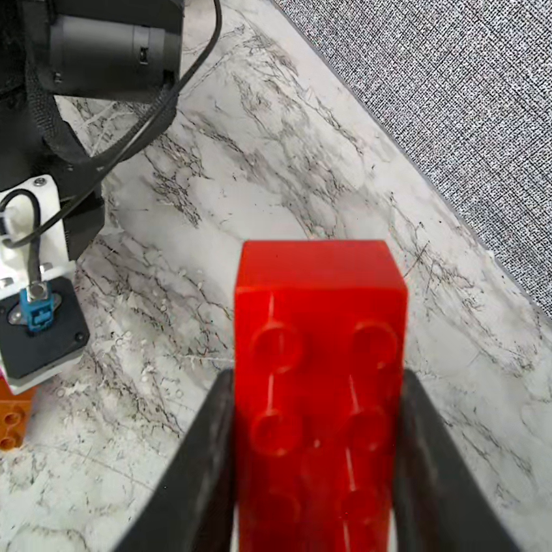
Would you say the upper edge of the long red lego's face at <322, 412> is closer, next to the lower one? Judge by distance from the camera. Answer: Yes
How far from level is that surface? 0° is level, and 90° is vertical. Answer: 50°
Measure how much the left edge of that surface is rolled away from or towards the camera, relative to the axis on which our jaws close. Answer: 4° towards
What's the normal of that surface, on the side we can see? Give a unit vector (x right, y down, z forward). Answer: (-0.02, 0.35, -0.94)
